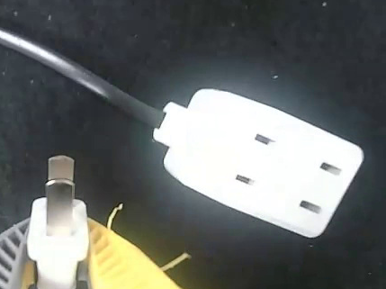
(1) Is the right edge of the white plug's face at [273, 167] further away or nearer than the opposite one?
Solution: Further away.
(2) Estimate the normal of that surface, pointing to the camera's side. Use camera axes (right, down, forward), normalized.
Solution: [0.20, 0.13, -0.97]
